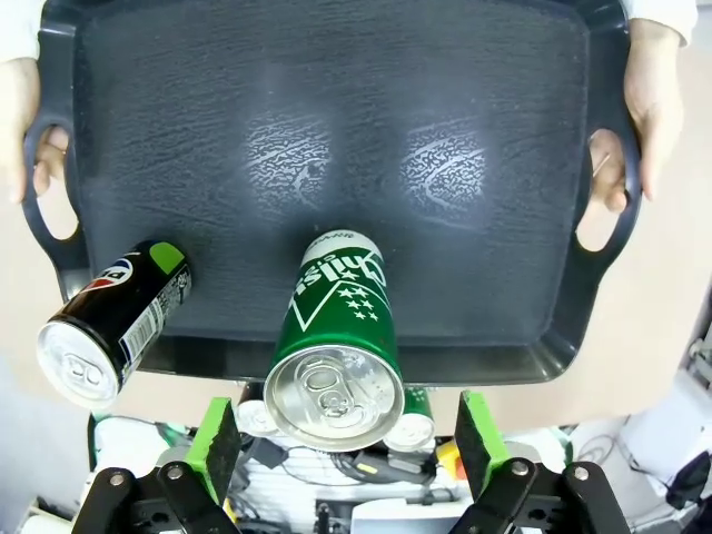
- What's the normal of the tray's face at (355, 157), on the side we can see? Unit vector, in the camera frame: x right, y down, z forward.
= [0.01, 0.39, -0.92]
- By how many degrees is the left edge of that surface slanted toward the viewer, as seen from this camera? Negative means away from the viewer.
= 1
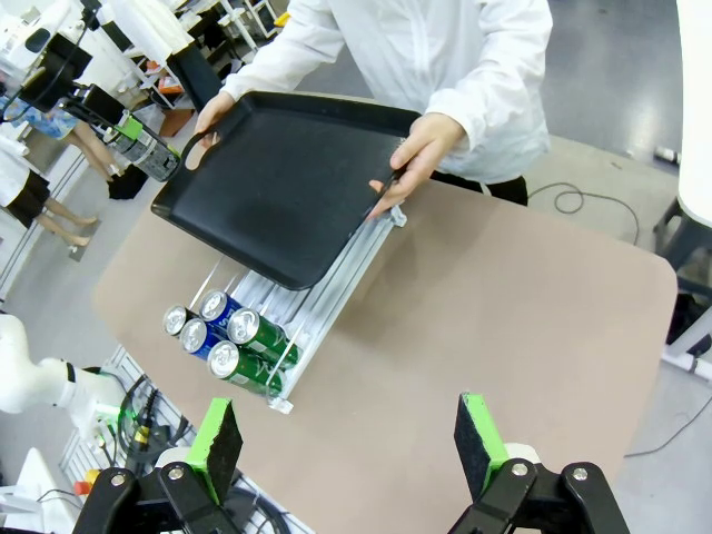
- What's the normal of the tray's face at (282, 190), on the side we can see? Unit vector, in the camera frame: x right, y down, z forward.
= [-0.37, -0.44, -0.82]
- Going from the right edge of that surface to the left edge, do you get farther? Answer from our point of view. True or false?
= true
